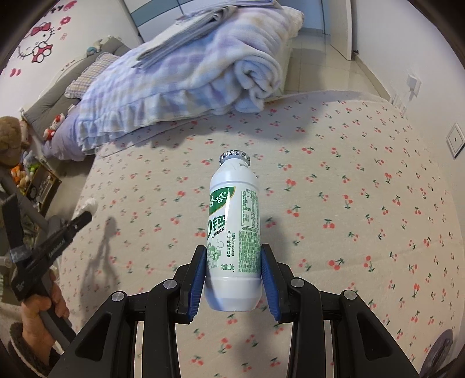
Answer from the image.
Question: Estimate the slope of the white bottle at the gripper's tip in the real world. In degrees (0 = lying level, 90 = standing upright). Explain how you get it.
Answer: Ends: upper (x=233, y=150); lower (x=233, y=311)
Axis, lower to upper (right, down, forward): (0.01, -0.88, 0.47)
Up: (-0.24, -0.52, -0.82)
Result: 4 degrees

